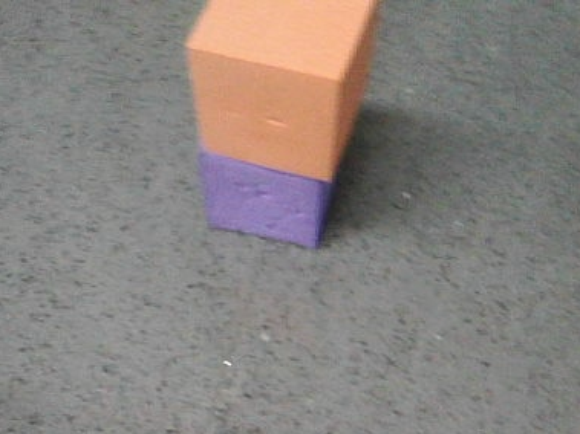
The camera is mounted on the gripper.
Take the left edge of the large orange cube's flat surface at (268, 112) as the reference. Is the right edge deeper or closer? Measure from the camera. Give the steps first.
Normal (right, down, forward): x=-0.27, y=0.80, z=-0.54
Result: Closer.

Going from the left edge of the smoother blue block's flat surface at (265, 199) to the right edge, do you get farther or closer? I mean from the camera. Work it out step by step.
Normal (right, down, forward): x=-0.24, y=0.80, z=-0.55
Result: Closer.

